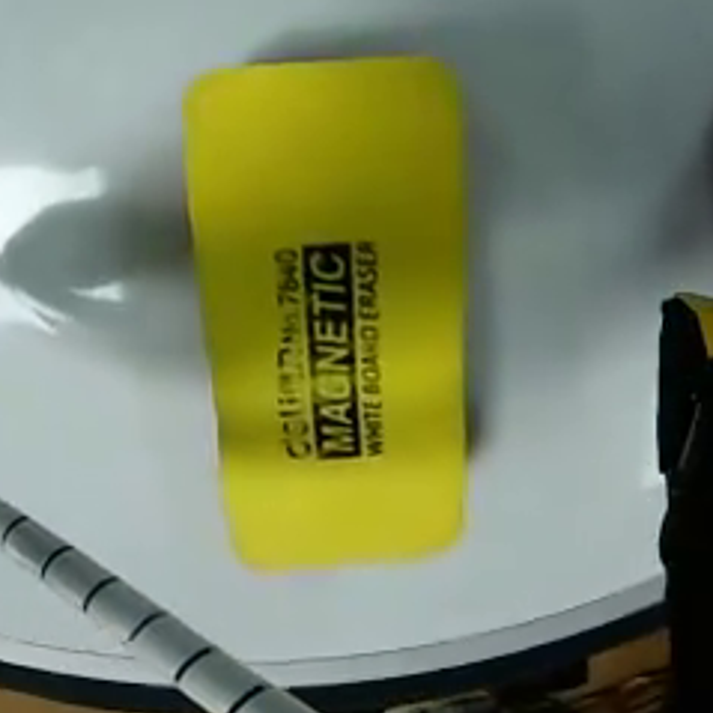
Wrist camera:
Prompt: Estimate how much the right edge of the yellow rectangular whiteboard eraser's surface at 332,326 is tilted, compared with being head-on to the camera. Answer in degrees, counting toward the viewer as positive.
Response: -3

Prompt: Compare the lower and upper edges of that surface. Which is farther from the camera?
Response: Lower

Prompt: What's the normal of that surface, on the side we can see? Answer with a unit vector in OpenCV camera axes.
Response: x=0.09, y=0.40, z=-0.91

